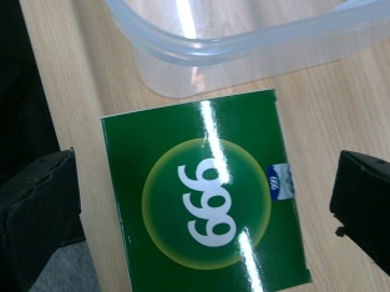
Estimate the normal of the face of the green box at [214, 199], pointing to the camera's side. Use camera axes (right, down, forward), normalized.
[0.13, -0.04, -0.99]
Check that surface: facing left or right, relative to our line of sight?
Right.
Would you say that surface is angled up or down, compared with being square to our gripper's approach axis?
Up.
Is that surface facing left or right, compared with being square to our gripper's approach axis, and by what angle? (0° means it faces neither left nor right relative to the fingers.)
Right by 4 degrees.
